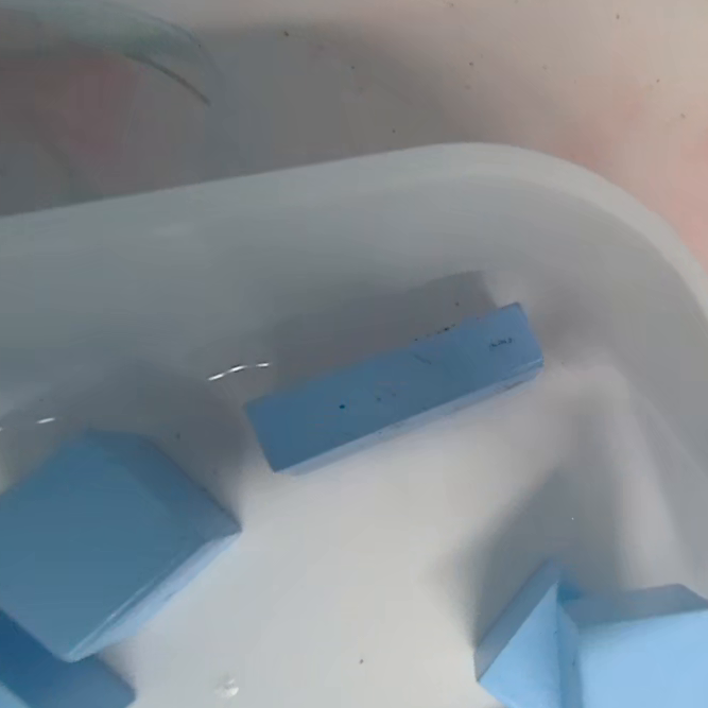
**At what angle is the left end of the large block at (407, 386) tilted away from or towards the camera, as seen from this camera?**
0 degrees

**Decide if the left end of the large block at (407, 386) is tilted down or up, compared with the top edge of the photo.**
down

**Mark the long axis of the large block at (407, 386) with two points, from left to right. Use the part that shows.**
(259, 444) and (535, 335)

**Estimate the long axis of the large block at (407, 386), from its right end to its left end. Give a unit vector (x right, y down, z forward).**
[-0.93, 0.37, 0.04]

